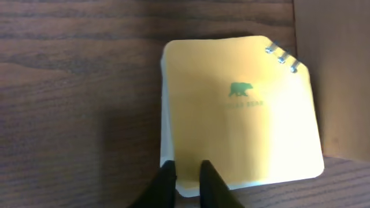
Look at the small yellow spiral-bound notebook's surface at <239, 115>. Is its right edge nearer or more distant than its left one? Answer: more distant
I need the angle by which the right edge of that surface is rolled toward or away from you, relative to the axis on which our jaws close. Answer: away by 4°
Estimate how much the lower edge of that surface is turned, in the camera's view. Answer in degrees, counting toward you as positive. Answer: 6
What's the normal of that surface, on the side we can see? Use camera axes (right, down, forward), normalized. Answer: x=0.07, y=-0.16, z=-0.98
